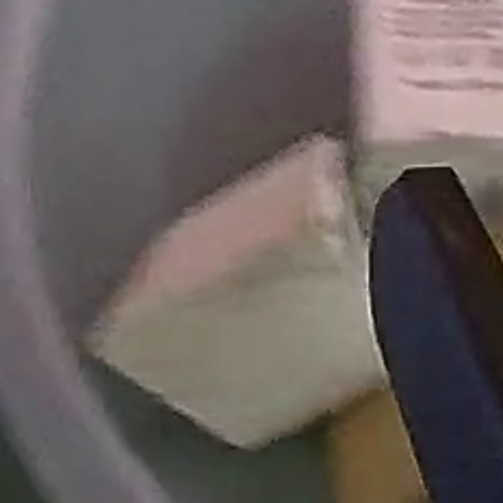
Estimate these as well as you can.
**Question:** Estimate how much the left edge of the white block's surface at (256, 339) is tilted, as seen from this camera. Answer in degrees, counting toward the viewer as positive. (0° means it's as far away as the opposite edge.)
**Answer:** 5

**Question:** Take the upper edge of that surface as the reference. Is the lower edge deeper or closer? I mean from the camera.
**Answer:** Deeper.

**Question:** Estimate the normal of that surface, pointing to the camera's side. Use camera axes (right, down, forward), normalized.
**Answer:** x=0.07, y=0.60, z=-0.80

